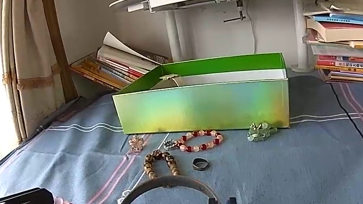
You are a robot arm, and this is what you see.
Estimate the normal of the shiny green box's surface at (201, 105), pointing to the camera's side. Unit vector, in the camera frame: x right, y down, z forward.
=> x=-0.32, y=0.37, z=-0.87
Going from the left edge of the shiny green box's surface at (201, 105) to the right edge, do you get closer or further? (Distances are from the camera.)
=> closer
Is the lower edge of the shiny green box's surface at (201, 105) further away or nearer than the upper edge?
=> further away
